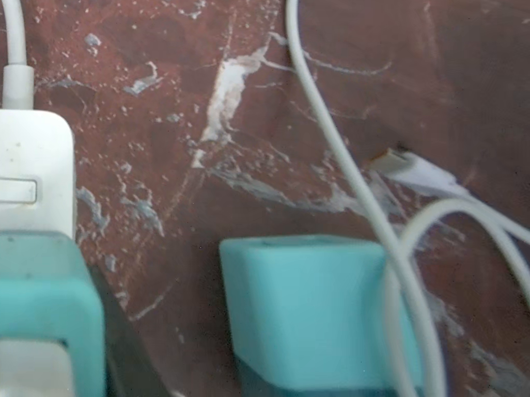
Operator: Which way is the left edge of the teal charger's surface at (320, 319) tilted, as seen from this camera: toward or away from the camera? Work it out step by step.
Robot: Normal (right, down, forward): x=0.40, y=-0.09, z=-0.91
Result: Toward the camera.
